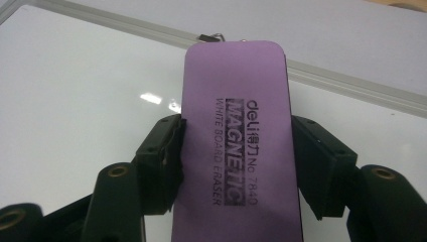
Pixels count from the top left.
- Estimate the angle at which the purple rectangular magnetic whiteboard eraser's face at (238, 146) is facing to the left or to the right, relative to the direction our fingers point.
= 6 deg to the left
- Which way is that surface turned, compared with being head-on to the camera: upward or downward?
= Upward
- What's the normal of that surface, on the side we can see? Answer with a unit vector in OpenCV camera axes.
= x=-0.07, y=-0.31, z=-0.95
